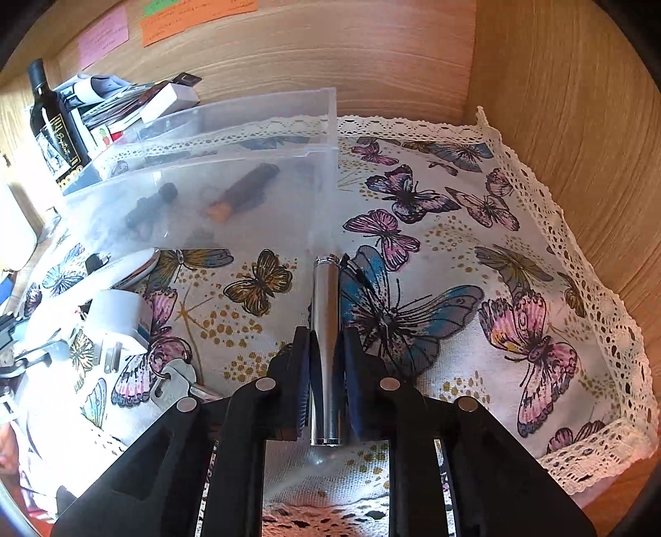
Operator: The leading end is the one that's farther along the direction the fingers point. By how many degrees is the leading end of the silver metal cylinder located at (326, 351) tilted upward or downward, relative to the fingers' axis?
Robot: upward by 35°
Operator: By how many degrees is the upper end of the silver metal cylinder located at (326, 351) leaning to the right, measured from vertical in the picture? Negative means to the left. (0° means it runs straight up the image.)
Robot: -1
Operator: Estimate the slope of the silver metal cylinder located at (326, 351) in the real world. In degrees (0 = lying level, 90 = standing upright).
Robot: 3°
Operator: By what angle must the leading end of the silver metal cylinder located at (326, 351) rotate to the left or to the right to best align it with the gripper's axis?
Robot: turn it to the right by 1°
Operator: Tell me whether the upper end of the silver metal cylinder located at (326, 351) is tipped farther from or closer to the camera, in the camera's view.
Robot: farther from the camera
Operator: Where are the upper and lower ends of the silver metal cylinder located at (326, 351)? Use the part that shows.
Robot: (324, 255) and (327, 445)
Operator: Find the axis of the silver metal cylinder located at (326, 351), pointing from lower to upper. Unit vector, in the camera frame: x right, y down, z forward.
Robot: x=-0.02, y=-0.75, z=0.66
